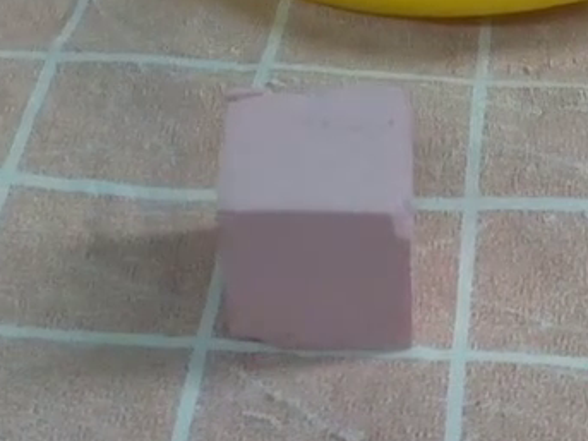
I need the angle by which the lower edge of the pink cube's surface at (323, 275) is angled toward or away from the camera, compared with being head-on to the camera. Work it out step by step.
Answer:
Normal (right, down, forward): (-0.07, 0.67, -0.74)
Result: 44° away.
